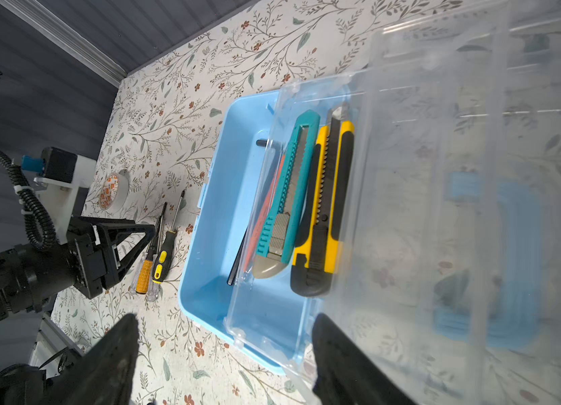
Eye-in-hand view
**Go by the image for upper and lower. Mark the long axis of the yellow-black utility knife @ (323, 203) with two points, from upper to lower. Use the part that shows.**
(341, 105) and (307, 297)

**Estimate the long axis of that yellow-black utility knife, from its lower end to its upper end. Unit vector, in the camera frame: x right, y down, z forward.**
[0.22, -0.94, 0.26]

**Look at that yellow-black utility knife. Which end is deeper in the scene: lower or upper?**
upper

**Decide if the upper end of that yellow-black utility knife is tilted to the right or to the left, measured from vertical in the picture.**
right

